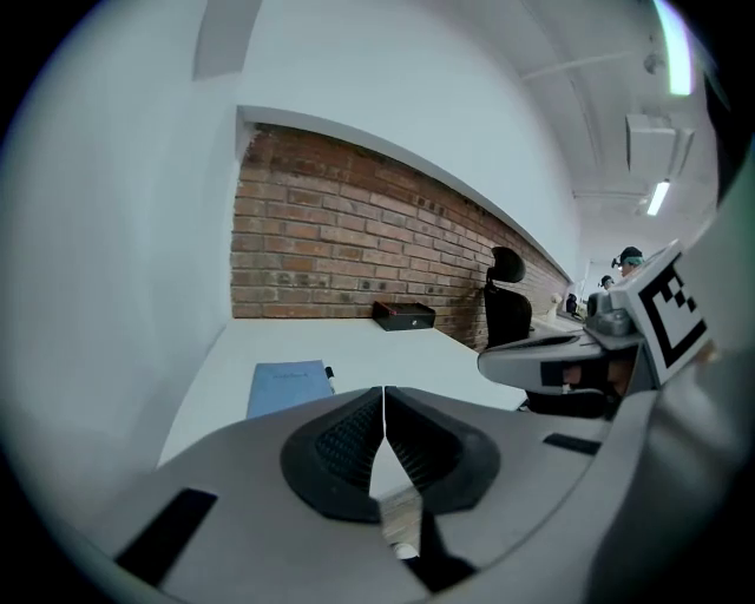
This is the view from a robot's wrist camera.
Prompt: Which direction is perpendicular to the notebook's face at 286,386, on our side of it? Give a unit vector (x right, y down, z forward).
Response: [0.14, -0.96, -0.24]

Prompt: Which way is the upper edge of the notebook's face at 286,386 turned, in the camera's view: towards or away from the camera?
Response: Away.

